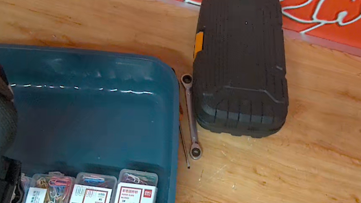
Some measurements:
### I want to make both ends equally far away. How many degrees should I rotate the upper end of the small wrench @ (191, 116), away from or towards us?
Turn it 24 deg towards us.

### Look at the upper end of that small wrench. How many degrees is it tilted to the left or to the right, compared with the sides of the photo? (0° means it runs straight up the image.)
7 deg to the left.

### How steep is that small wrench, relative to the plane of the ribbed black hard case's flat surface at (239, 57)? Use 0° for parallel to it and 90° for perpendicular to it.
2 deg.

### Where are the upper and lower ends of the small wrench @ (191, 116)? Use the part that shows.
(186, 74) and (196, 159)

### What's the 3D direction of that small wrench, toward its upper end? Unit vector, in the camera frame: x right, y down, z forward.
x=-0.10, y=-0.89, z=0.45

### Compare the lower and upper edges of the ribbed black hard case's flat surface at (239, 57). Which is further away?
The upper edge.

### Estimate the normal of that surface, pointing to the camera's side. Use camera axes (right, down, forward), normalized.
x=0.03, y=-0.48, z=-0.88

